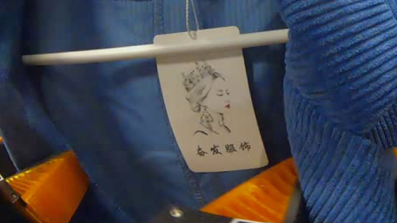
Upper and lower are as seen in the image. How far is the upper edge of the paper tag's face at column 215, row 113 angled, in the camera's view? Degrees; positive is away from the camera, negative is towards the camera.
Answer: -19
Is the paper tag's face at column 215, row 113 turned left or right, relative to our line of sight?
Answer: left
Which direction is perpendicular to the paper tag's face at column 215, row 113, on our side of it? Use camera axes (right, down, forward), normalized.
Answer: (-0.25, 0.31, -0.92)
